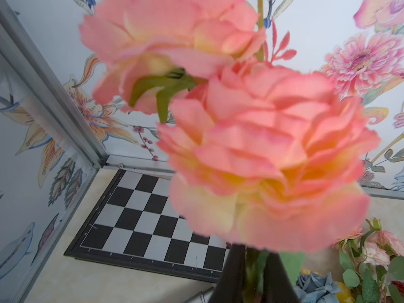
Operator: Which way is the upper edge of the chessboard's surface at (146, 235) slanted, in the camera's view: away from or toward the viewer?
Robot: Away from the viewer
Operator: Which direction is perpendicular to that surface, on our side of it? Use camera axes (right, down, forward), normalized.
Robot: [0.00, -0.56, -0.83]
